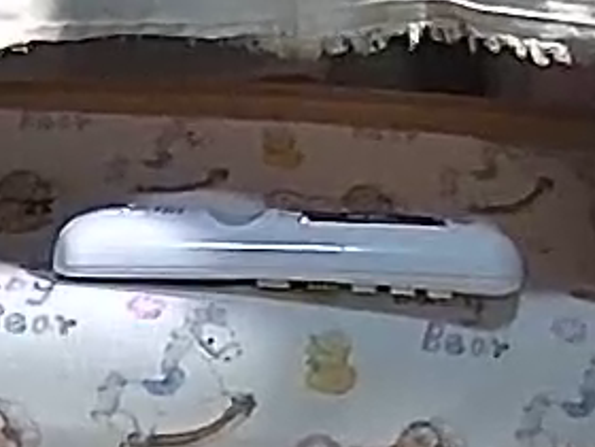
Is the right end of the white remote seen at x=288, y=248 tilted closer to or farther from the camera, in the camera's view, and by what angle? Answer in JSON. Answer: {"direction": "farther", "degrees": 1}
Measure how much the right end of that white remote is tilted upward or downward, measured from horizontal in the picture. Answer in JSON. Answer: {"direction": "down", "degrees": 3}
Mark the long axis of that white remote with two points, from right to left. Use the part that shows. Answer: x=522, y=265 and x=54, y=239
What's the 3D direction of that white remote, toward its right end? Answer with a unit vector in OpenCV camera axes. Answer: [1.00, 0.04, 0.02]
